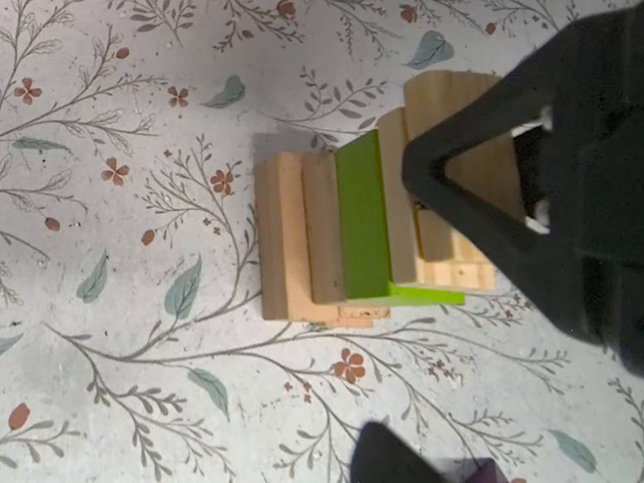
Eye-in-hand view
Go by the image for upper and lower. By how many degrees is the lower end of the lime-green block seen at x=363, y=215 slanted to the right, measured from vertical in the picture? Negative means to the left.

4

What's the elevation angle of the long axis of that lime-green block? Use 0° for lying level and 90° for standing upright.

3°

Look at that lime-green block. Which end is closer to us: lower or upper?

lower

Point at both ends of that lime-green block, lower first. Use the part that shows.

x=369, y=301 and x=357, y=131

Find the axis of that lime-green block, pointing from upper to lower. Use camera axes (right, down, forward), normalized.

[0.02, 0.99, -0.11]

